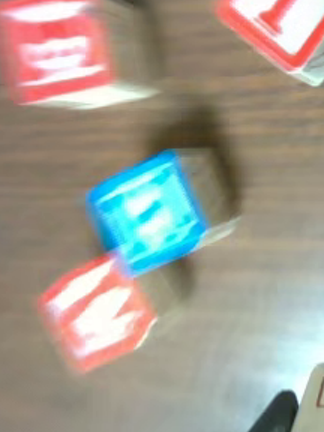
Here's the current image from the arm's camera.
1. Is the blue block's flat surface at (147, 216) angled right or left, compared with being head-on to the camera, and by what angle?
Left by 31°
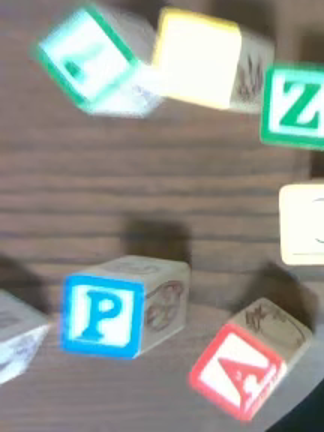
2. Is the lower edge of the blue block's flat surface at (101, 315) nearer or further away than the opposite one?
Further away
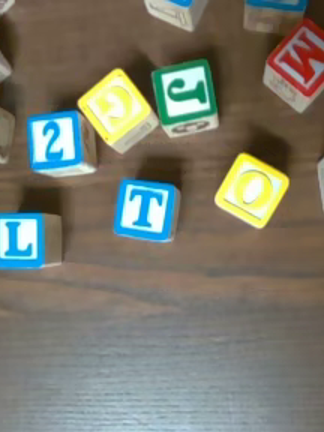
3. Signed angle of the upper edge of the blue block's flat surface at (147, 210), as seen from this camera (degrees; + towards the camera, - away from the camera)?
-4
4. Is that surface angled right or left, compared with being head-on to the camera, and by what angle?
Left by 10°
